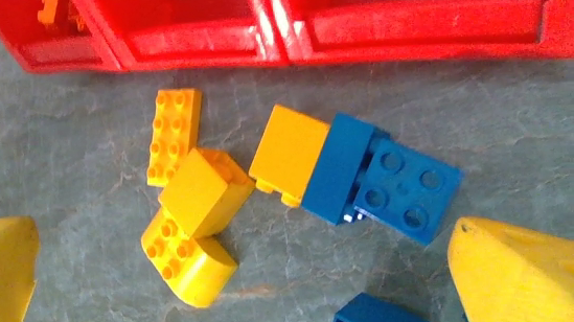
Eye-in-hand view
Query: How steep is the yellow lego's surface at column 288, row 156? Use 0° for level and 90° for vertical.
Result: 1°
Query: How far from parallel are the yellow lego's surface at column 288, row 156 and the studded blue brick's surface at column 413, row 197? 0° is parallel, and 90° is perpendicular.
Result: 1°
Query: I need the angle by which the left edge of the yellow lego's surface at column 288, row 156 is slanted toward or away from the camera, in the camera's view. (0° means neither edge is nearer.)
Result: away by 25°
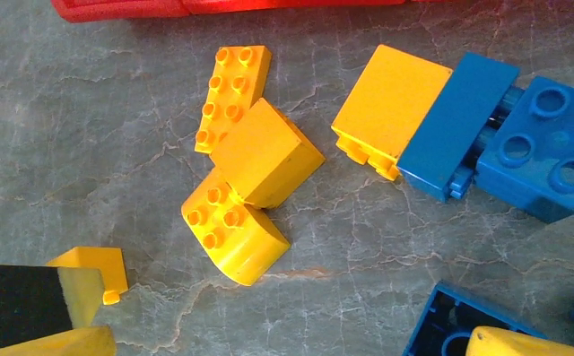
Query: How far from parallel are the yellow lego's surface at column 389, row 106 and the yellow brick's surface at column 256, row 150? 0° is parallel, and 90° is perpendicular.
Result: 1°
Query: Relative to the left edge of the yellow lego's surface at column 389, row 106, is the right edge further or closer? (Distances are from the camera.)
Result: closer
